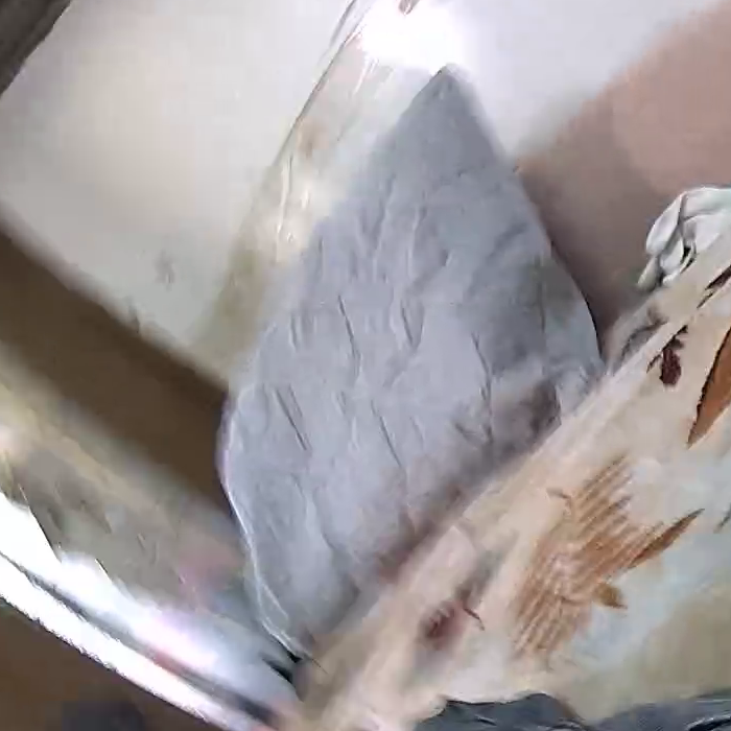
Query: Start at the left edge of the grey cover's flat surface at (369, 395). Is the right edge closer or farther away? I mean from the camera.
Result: Closer
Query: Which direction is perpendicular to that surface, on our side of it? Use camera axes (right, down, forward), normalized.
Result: x=-0.79, y=0.02, z=-0.61
